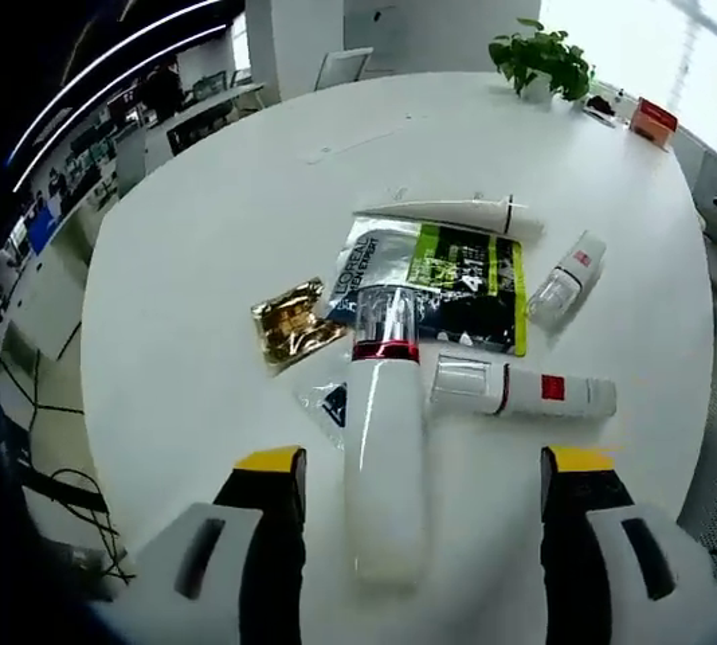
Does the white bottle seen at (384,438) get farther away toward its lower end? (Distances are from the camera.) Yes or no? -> no
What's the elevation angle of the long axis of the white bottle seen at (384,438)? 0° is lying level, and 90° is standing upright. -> 2 deg
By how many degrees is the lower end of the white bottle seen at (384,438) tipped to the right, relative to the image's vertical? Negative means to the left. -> 0
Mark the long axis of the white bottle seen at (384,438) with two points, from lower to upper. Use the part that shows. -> (388,585) and (389,287)
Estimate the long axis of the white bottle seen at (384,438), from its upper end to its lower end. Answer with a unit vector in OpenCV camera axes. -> (-0.09, 0.87, -0.49)
